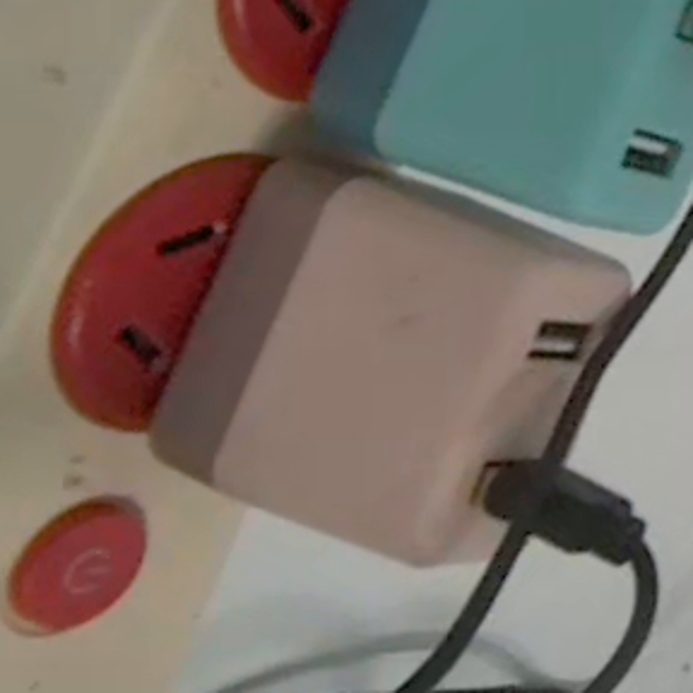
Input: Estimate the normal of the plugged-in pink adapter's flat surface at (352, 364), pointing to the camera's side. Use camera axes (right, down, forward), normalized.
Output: x=-0.62, y=-0.05, z=-0.79
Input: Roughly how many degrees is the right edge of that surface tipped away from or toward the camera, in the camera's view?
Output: toward by 38°
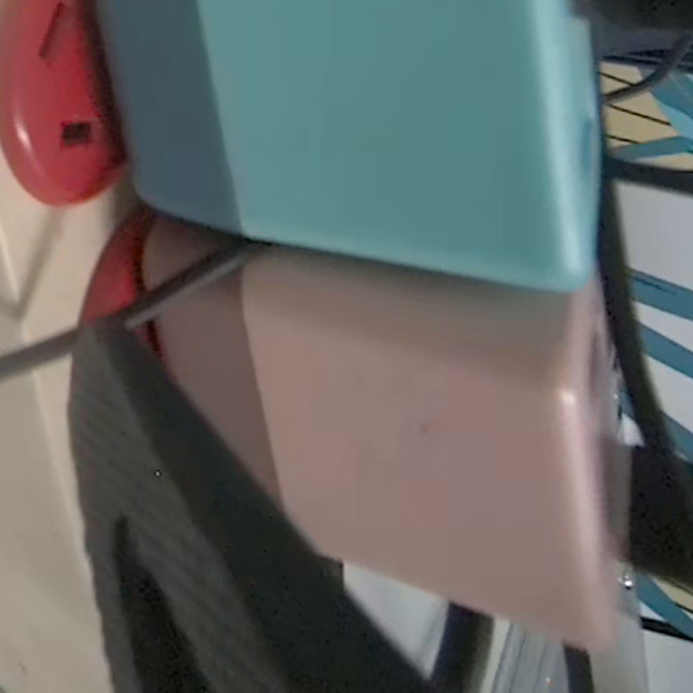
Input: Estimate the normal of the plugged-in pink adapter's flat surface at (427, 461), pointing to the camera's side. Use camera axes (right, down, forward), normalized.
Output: x=-0.24, y=0.66, z=-0.71
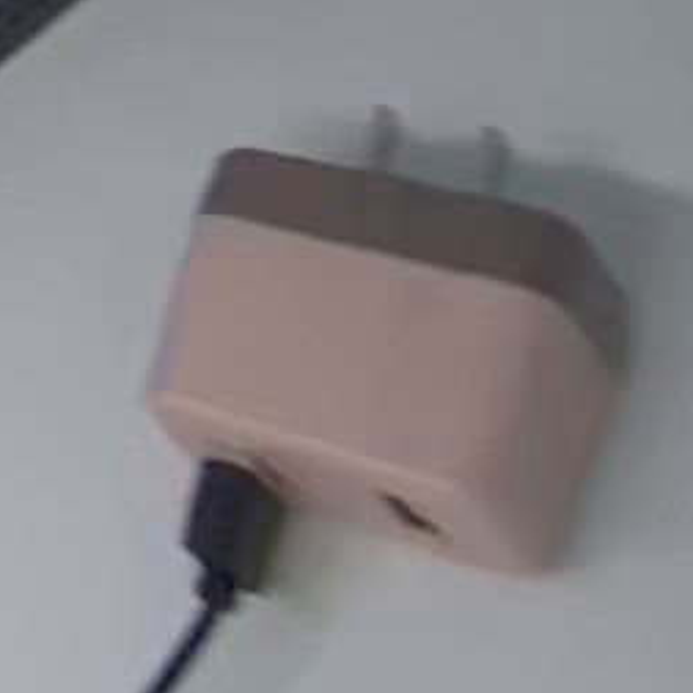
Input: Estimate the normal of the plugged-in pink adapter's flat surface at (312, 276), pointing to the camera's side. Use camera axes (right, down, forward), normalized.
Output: x=-0.22, y=-0.38, z=-0.90
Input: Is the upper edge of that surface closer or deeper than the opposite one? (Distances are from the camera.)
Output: deeper
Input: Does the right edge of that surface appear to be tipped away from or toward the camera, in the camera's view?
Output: toward
